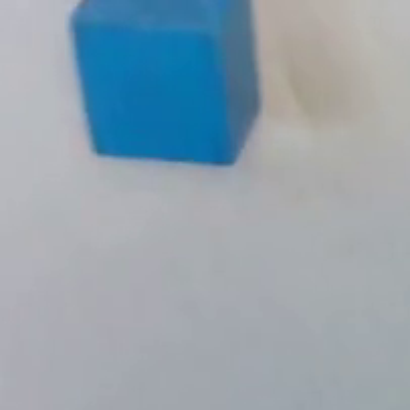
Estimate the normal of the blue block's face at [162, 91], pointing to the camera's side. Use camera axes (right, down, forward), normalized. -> x=-0.24, y=0.50, z=-0.83
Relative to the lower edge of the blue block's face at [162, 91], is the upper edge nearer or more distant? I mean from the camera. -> Nearer.
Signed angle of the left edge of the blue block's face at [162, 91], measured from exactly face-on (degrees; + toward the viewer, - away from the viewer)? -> -17
